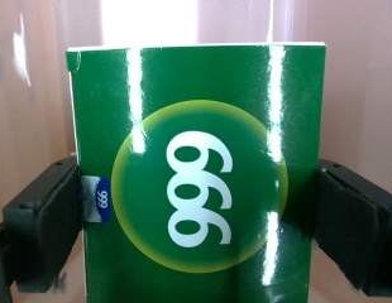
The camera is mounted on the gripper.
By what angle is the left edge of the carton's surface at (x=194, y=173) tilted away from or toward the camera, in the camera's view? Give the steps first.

Normal (right, down, forward): [0.07, 0.18, -0.98]
Result: Toward the camera by 4 degrees.

